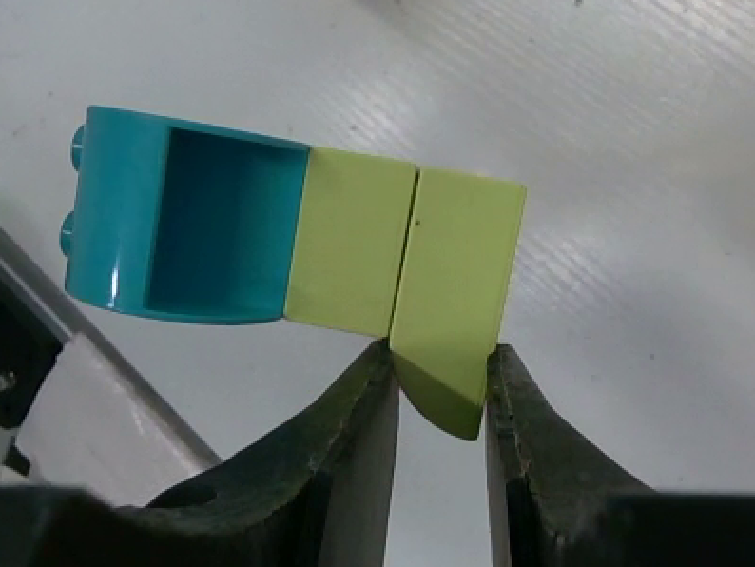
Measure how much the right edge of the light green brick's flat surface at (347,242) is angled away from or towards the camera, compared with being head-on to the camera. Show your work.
Normal (right, down, forward): (-0.08, 0.09, -0.99)
Result: 7° towards

